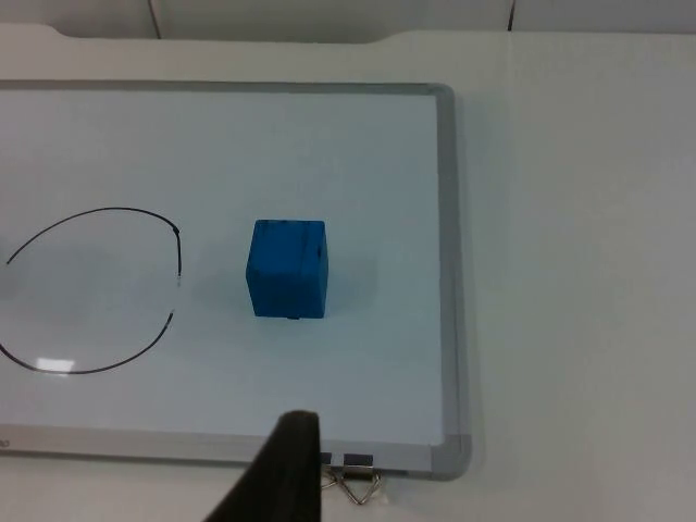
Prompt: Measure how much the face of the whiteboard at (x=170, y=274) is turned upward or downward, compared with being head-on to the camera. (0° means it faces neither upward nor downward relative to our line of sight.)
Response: up by 41°

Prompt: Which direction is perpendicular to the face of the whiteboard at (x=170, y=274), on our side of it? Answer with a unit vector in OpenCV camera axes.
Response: x=-0.05, y=-0.66, z=-0.75

